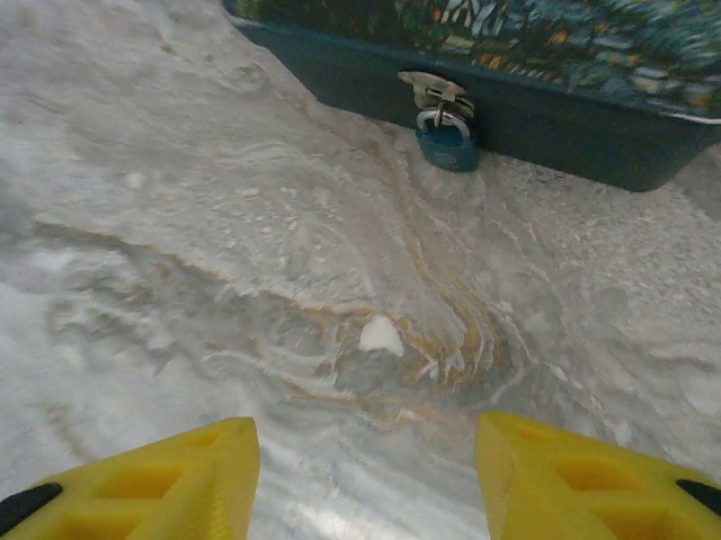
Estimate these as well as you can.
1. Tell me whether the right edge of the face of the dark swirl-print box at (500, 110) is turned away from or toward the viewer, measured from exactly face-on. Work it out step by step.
Normal (right, down, forward): (-0.35, 0.93, 0.09)
Result: Toward.
